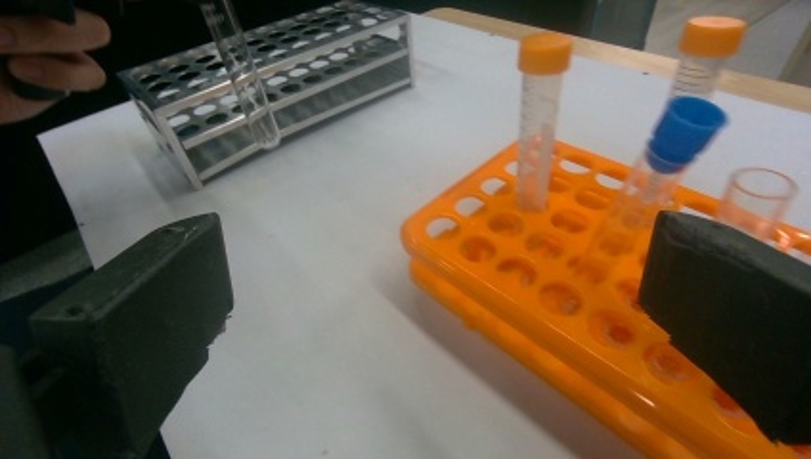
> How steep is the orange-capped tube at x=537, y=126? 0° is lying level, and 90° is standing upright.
88 deg
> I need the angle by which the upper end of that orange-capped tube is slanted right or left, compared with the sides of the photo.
Right by 6 deg
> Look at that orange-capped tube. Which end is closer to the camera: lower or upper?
Upper
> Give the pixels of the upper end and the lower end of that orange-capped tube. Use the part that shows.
x=546, y=33 and x=529, y=211
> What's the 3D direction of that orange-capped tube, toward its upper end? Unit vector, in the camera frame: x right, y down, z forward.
(-0.12, -0.73, -0.67)
